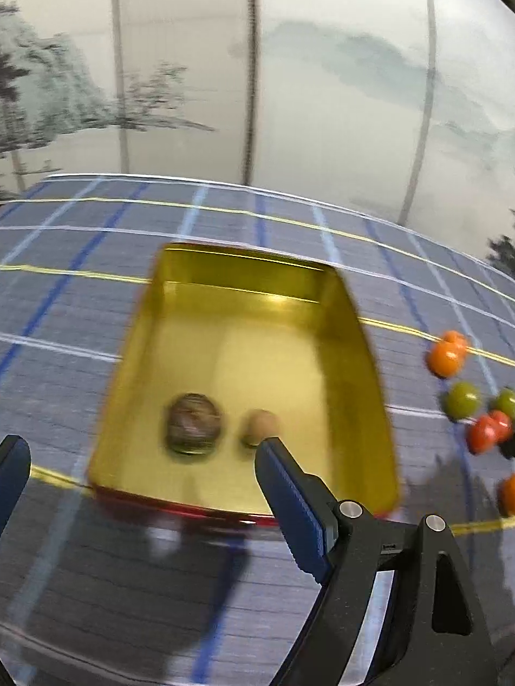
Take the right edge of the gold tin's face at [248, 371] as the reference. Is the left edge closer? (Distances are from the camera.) yes
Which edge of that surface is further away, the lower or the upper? upper
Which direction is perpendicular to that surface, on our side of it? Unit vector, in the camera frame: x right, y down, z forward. x=0.22, y=-0.69, z=-0.69
